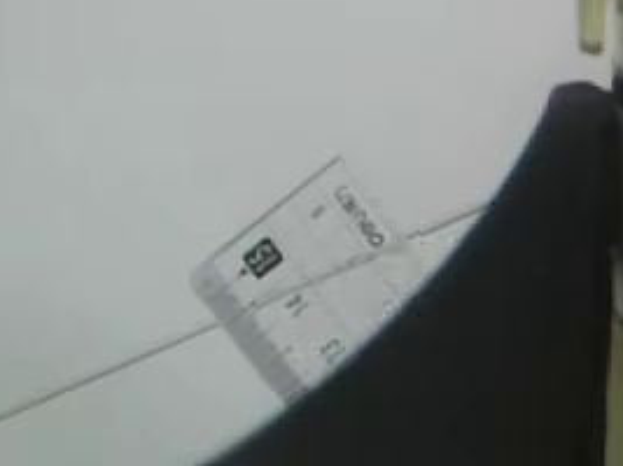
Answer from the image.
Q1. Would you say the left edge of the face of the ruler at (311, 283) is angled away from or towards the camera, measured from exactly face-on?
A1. Towards the camera.

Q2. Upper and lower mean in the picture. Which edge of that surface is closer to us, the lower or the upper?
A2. The upper edge.

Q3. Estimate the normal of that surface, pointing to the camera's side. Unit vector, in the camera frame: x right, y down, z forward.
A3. (0.39, 0.17, -0.90)

